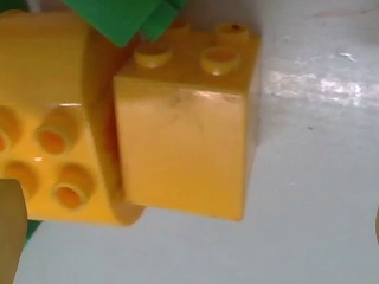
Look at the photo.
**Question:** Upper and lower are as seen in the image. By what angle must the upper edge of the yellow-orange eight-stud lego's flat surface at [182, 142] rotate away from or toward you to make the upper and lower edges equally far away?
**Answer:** turn it 38° away from me

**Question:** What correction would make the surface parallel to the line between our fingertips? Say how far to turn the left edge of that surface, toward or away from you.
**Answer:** turn it 13° toward me

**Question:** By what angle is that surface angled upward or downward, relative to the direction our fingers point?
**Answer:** 1° up

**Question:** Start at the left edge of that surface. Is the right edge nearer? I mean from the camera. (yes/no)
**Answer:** yes

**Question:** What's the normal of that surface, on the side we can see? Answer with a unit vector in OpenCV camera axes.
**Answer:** [-0.25, 0.60, -0.76]

